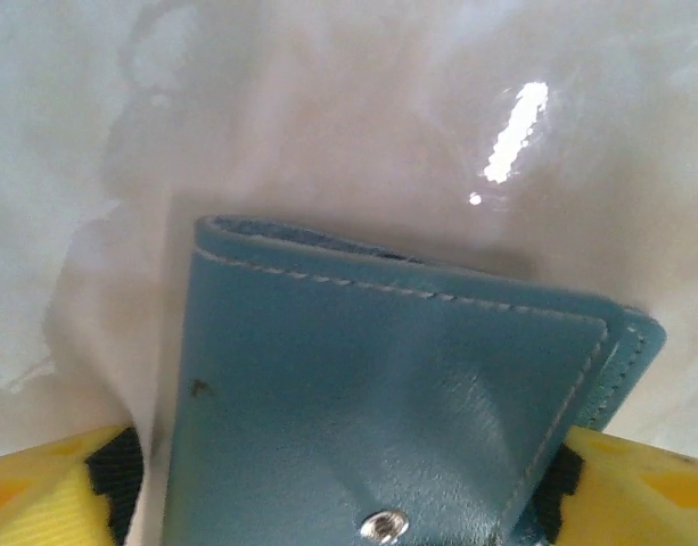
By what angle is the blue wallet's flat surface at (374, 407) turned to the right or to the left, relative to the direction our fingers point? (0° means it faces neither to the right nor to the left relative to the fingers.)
2° right
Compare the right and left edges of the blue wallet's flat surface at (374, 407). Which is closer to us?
left
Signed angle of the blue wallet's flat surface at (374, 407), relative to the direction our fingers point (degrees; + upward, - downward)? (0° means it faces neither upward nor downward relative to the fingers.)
3
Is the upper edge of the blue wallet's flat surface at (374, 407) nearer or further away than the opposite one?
nearer
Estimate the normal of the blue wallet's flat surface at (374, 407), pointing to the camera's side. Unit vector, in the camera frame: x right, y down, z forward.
x=0.08, y=0.38, z=-0.92
